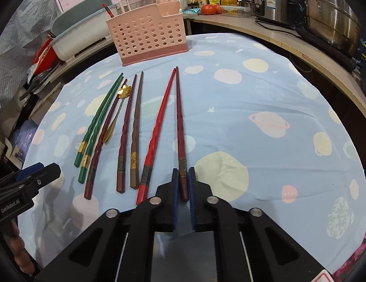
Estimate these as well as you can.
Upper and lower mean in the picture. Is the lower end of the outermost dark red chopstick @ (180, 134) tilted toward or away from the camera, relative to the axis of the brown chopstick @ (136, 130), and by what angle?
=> 0 deg
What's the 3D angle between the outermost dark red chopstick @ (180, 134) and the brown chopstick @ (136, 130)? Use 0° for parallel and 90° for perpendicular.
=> 7 deg
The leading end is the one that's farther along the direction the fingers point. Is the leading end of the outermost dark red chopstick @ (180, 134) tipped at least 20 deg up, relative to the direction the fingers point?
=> yes
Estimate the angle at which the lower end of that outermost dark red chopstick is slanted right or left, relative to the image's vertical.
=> right by 3 deg
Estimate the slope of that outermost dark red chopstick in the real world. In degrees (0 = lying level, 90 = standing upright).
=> 2 deg
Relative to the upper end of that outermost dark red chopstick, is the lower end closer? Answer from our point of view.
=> yes
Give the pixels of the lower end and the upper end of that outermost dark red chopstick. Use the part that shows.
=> (184, 202) and (177, 67)
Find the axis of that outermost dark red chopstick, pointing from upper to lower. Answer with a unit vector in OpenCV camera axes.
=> [0.06, 0.80, -0.60]
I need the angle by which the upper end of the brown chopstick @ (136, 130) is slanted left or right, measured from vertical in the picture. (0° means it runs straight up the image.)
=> right by 4 deg
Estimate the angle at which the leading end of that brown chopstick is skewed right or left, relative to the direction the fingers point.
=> left by 12 deg
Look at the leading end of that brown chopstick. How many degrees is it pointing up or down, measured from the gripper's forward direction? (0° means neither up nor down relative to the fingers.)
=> up by 37 deg
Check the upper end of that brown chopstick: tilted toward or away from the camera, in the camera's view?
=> away from the camera
